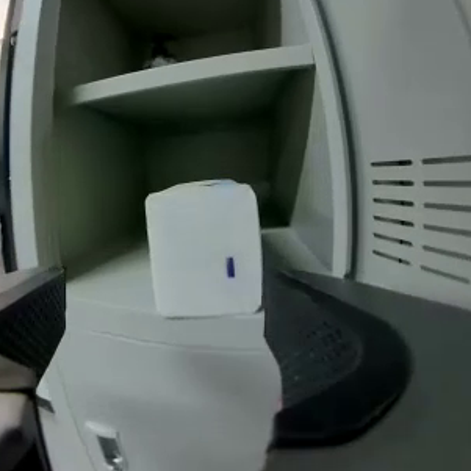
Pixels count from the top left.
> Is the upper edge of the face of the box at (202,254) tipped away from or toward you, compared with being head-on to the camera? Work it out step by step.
Normal (right, down, forward): [0.10, 0.25, -0.96]
Result: Toward.
